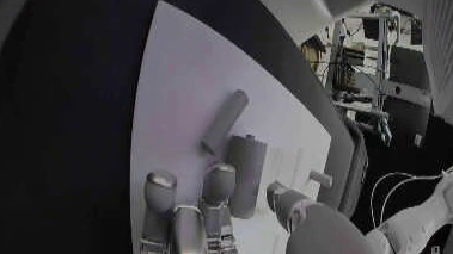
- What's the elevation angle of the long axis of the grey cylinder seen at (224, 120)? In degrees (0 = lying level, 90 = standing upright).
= 4°
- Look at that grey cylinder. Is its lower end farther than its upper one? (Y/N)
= N
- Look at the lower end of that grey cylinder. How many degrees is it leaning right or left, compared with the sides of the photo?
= 32° left
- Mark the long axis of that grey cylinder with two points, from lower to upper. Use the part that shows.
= (207, 150) and (243, 91)
